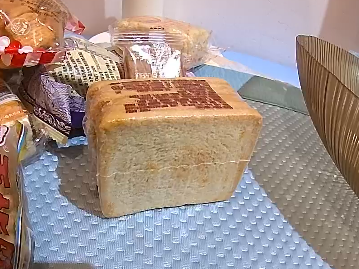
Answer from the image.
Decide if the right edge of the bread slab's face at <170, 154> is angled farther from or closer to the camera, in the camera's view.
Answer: Farther.
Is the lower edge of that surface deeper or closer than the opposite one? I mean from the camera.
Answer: Deeper.
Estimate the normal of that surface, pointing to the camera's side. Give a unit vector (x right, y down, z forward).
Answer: [0.35, 0.54, -0.76]
